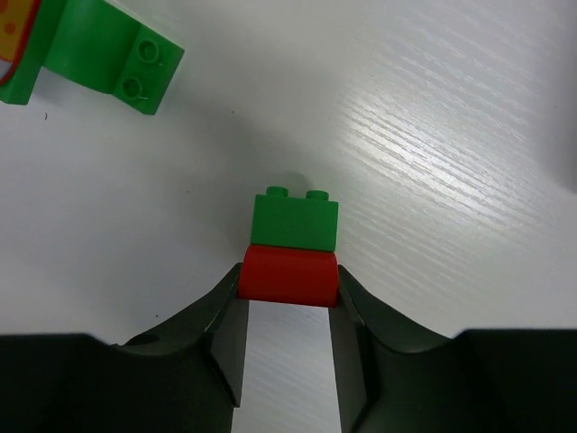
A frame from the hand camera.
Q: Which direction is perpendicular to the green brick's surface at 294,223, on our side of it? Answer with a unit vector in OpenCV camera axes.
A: x=-0.01, y=-0.14, z=-0.99
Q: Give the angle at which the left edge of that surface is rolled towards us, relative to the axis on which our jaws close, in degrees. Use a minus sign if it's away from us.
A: 0
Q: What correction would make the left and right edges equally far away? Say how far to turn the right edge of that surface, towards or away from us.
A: 0 degrees
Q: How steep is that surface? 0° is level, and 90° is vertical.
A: 22 degrees
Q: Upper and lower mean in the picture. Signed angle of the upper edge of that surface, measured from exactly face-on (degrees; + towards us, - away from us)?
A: -7
